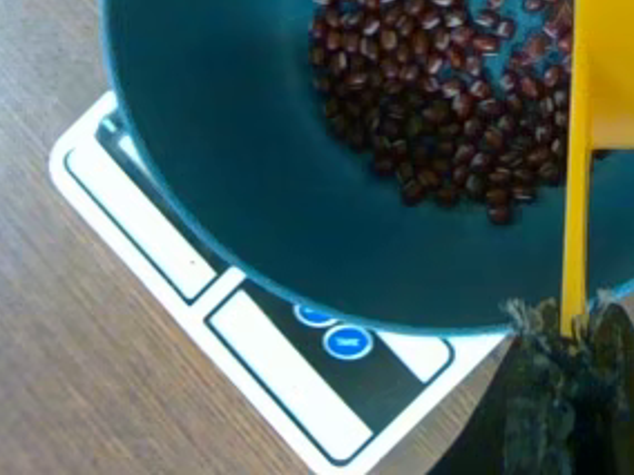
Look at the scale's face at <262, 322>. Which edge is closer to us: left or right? Right
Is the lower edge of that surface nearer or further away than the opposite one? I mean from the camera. Further away
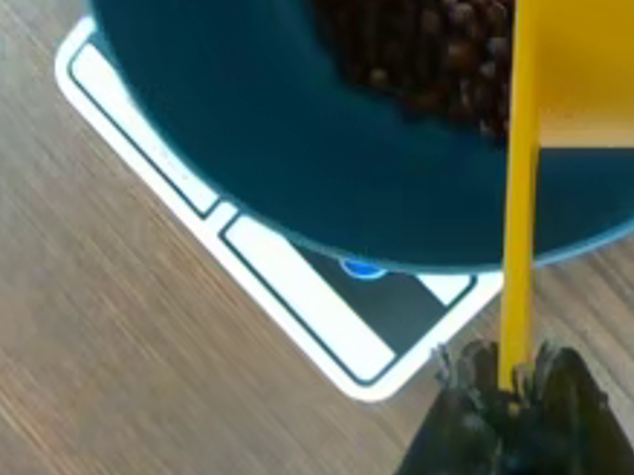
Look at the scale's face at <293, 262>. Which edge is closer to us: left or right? Right
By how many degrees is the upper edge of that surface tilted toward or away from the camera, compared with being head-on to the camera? 20° toward
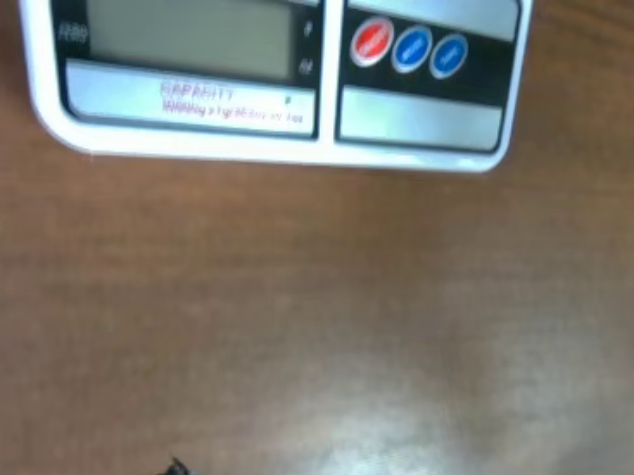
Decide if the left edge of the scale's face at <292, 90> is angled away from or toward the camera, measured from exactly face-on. Toward
